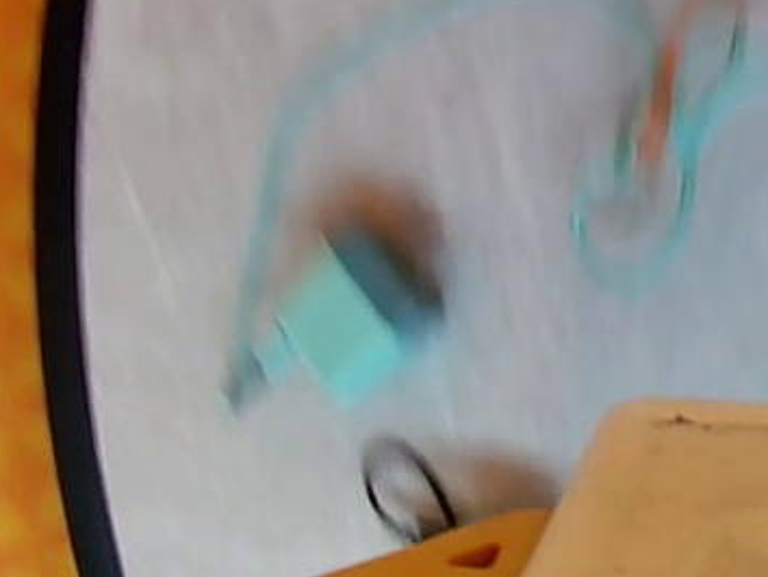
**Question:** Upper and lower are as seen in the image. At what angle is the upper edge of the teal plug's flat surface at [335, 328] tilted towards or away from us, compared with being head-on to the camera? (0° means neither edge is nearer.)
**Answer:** 5 degrees towards

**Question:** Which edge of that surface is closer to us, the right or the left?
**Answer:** right

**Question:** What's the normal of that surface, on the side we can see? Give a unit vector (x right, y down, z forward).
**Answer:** x=-0.42, y=0.03, z=-0.91

